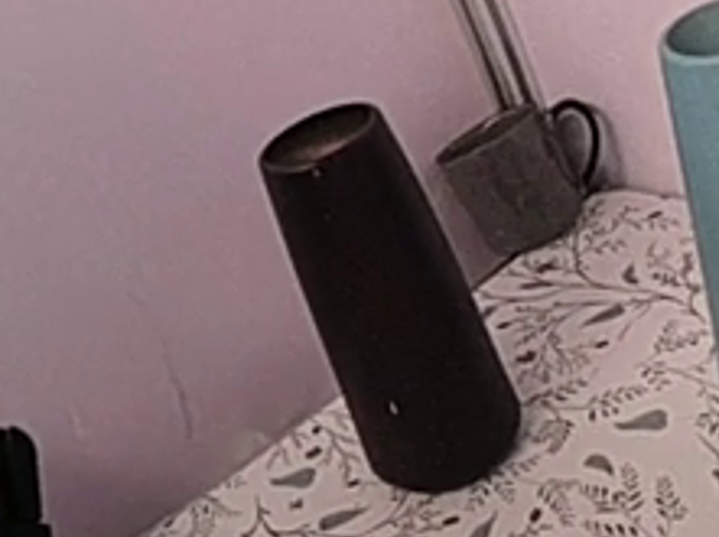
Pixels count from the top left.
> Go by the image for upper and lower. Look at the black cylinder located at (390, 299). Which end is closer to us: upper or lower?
Upper
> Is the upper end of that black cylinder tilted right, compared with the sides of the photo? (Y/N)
N
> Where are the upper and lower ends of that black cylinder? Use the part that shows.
(314, 116) and (460, 486)
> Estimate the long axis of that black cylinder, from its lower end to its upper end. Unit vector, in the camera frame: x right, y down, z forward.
x=-0.35, y=-0.84, z=-0.40
